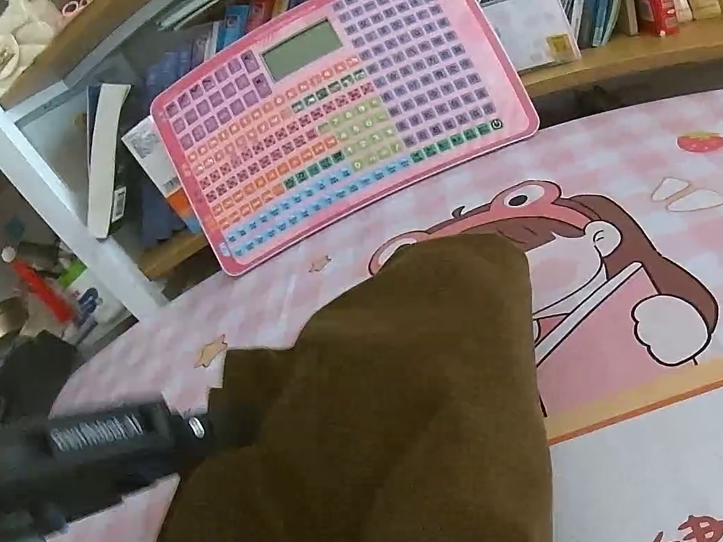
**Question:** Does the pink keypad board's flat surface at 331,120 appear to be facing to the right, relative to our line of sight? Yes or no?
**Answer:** no

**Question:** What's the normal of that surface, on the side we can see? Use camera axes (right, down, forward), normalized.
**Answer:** (-0.20, 0.10, -0.98)

